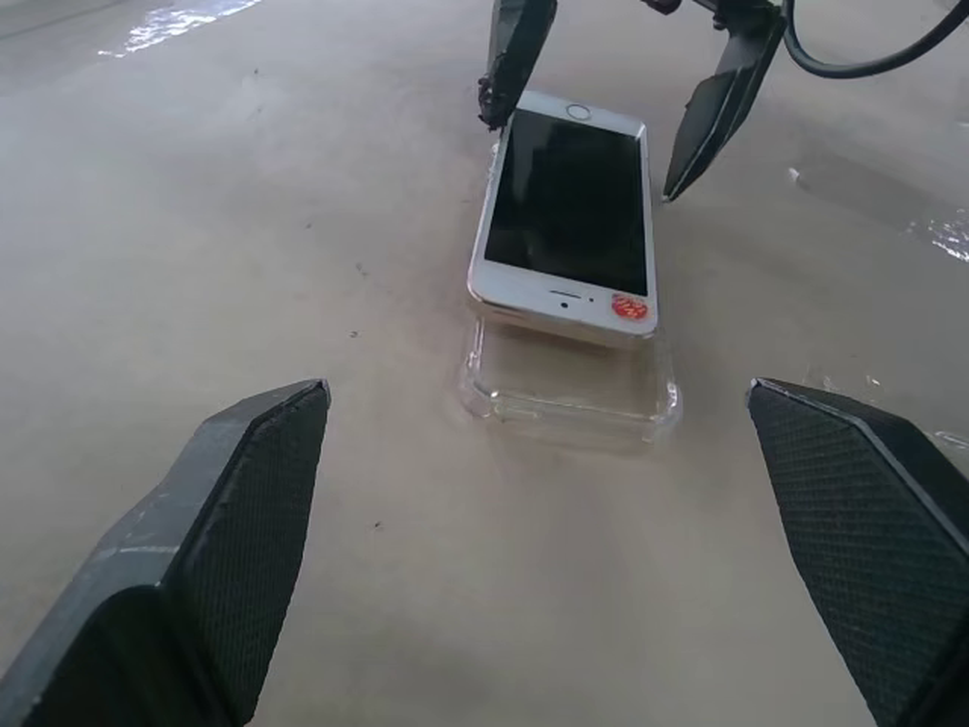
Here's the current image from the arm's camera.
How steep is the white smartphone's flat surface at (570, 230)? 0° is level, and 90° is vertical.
3 degrees
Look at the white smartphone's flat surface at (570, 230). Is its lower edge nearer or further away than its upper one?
nearer
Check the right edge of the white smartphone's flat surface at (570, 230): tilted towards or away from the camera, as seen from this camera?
away from the camera
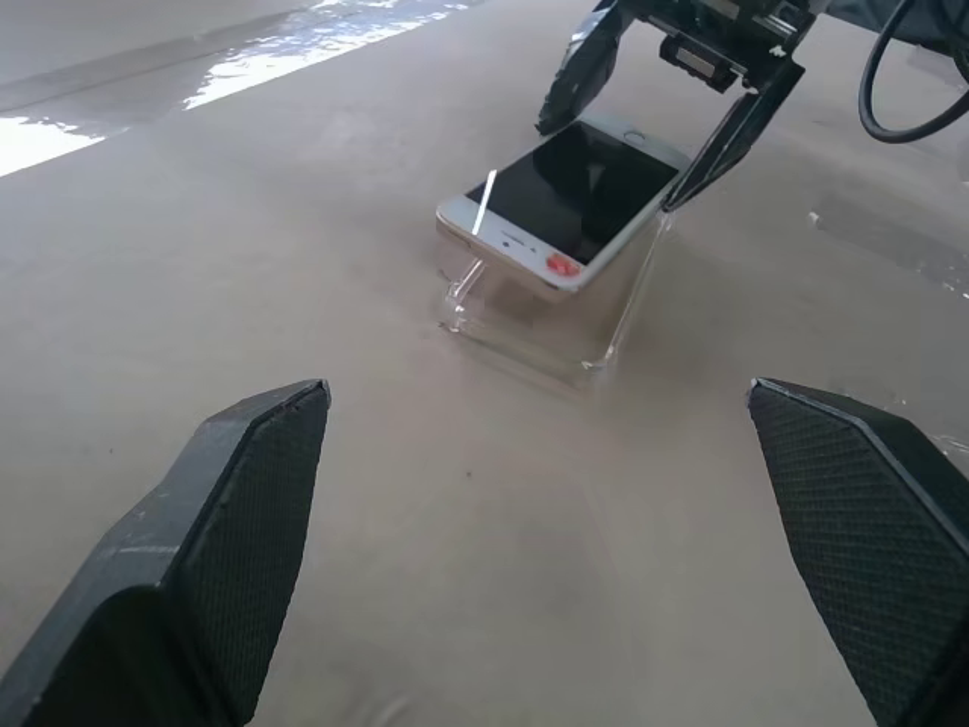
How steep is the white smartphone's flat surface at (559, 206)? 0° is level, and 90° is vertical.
2 degrees
